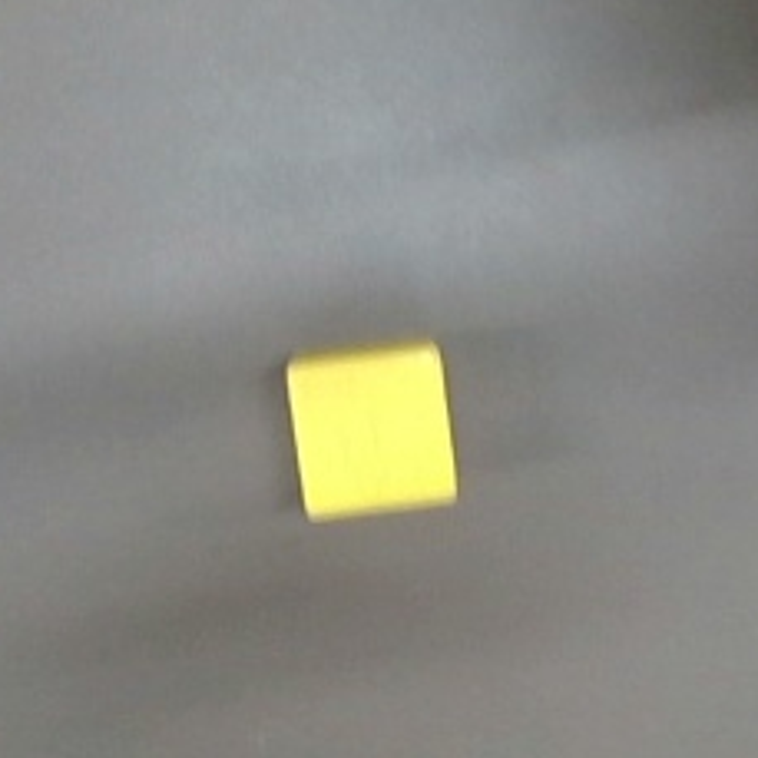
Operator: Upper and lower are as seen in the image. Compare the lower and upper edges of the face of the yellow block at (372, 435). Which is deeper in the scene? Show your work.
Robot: Normal (right, down, forward): [0.00, 0.11, -0.99]
Result: The lower edge
